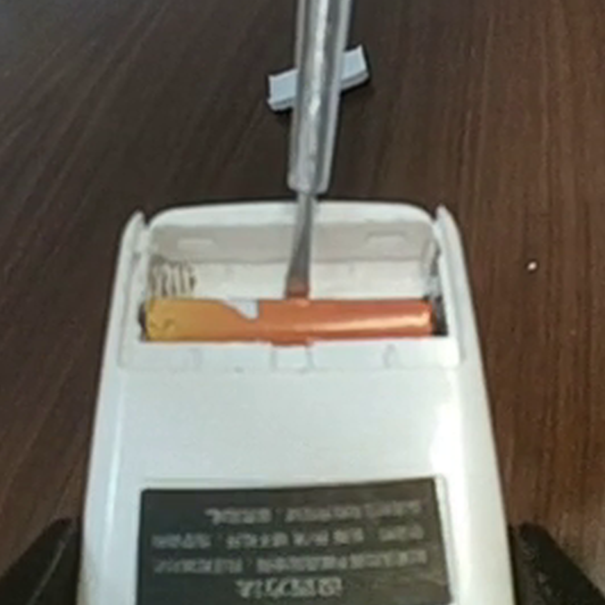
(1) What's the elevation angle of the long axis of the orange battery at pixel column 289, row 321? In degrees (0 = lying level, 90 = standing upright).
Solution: 19°
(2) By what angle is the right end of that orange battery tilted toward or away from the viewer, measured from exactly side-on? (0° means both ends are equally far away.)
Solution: 2° toward
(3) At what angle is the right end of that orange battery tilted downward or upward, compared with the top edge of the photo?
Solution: 1° up
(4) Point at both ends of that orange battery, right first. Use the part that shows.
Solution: column 433, row 318 and column 146, row 321
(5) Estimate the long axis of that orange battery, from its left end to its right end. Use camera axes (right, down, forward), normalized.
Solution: [1.00, -0.01, -0.01]
